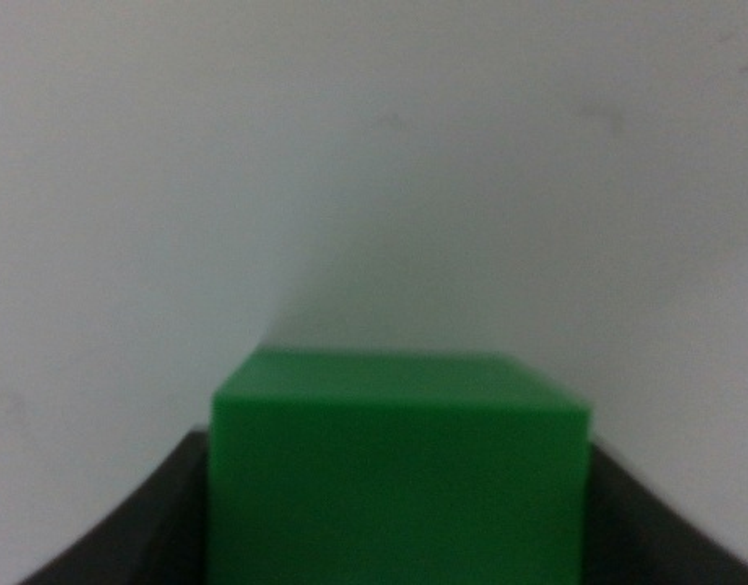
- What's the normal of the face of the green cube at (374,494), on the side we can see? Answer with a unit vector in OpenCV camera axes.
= [0.07, 0.04, -1.00]
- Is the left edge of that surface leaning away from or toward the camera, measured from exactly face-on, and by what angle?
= 4 degrees toward the camera
